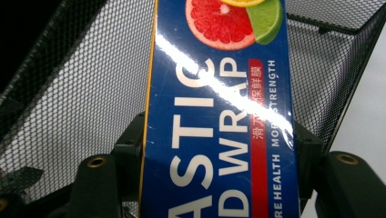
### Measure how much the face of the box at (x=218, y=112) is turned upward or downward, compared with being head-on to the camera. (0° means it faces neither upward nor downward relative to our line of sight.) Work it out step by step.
Normal (right, down, forward): (-0.02, -0.21, -0.98)
Result: 11 degrees up

